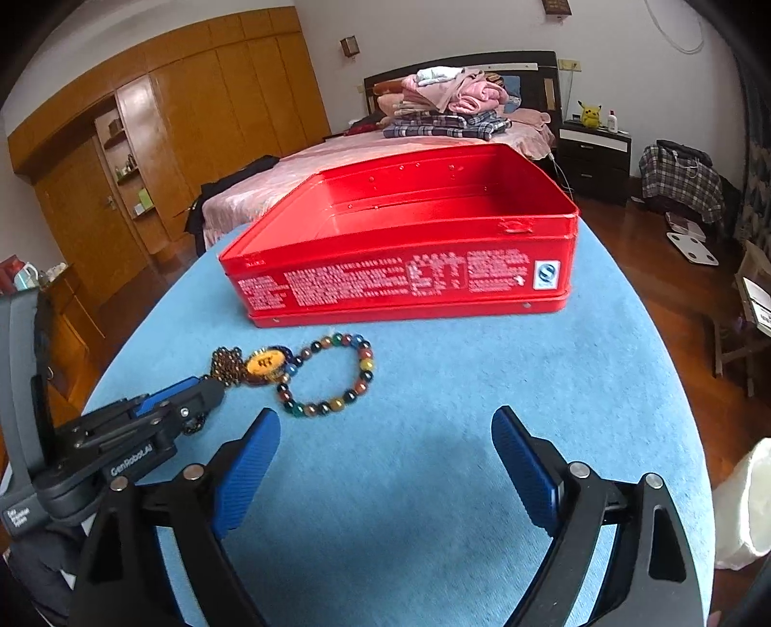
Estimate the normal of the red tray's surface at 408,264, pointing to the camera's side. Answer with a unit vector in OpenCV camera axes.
x=-0.16, y=0.66, z=-0.73
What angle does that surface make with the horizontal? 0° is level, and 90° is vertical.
90 deg
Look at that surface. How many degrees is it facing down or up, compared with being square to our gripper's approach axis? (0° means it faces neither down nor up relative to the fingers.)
down by 30 deg
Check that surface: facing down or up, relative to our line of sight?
down
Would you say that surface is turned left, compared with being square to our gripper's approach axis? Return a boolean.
true
